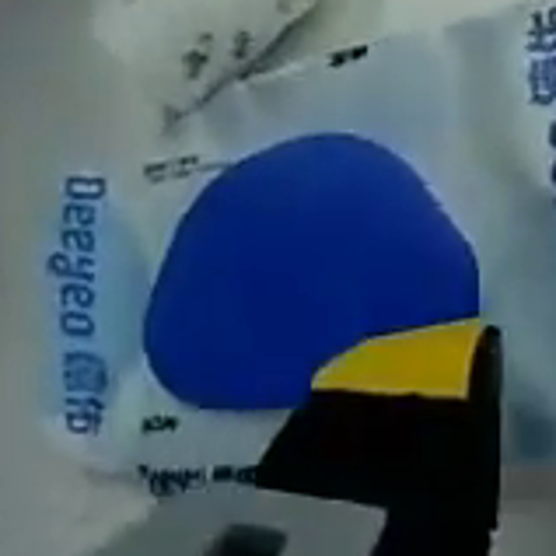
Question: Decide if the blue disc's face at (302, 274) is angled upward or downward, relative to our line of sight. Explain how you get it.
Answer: Normal (right, down, forward): [-0.67, -0.28, -0.69]
Result: Up

